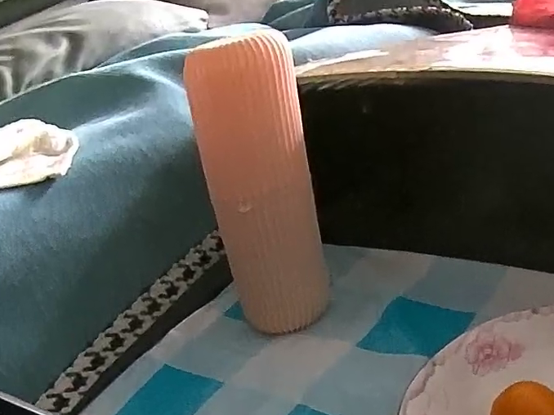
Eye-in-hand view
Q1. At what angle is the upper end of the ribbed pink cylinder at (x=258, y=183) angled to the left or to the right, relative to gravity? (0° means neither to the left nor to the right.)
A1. right by 3°

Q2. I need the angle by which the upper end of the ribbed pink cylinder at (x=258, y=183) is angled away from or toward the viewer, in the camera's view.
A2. toward by 20°

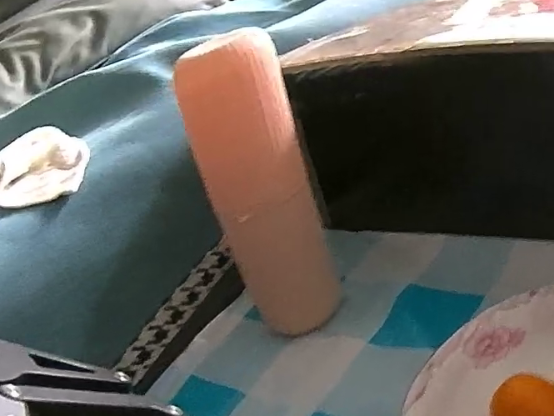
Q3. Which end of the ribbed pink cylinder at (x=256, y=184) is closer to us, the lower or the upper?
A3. upper

